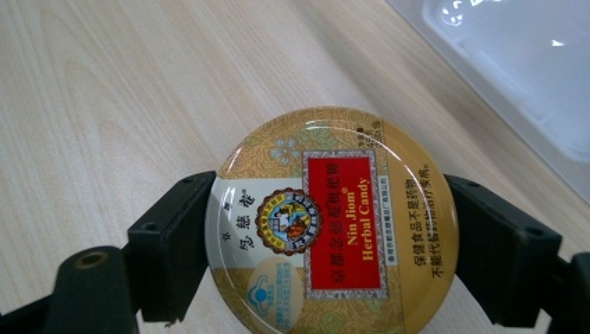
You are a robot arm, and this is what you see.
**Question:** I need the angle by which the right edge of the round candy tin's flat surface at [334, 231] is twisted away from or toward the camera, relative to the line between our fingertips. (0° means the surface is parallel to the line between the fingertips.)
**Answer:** 3 degrees toward the camera.

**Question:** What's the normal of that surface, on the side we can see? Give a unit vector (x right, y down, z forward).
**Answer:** [-0.04, -0.21, -0.98]

